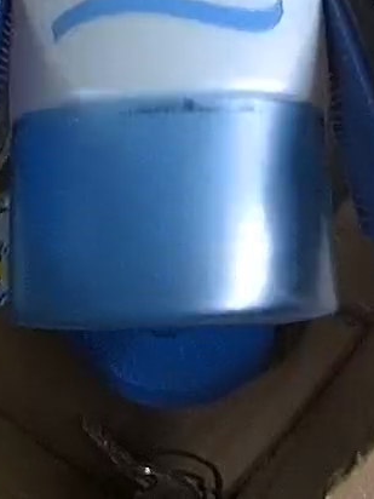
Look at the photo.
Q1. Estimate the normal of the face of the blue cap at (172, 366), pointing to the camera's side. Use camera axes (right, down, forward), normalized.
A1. x=-0.15, y=0.16, z=-0.98

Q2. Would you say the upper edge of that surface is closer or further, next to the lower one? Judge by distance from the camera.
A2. Closer

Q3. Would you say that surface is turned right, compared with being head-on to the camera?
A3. No

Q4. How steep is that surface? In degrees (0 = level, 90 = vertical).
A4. 5 degrees

